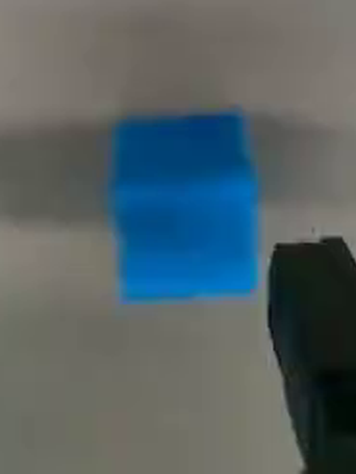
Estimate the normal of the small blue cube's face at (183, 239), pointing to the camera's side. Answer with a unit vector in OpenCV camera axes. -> (0.03, 0.50, -0.87)
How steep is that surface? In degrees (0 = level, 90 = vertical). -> 6 degrees
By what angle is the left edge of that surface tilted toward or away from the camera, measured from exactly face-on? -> toward the camera by 2 degrees
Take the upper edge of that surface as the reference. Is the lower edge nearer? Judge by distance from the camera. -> nope
